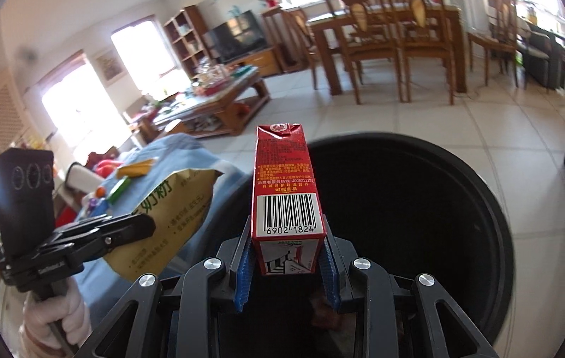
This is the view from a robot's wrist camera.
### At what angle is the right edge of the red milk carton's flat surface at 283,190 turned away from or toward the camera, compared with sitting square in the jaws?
toward by 1°

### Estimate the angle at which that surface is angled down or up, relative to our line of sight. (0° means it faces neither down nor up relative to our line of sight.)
up by 40°

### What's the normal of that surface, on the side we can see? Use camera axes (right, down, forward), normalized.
x=-0.02, y=-0.69, z=-0.73

